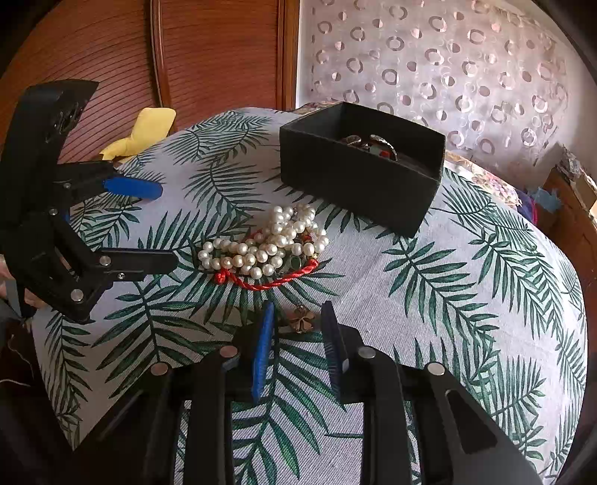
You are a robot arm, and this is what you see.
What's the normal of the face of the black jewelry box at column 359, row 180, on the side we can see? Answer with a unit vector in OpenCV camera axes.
[-0.55, 0.63, -0.55]
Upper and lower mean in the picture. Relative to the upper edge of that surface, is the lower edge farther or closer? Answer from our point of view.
Farther.
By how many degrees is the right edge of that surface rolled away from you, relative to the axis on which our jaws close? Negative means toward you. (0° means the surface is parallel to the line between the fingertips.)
-33
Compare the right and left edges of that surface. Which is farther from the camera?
Left.
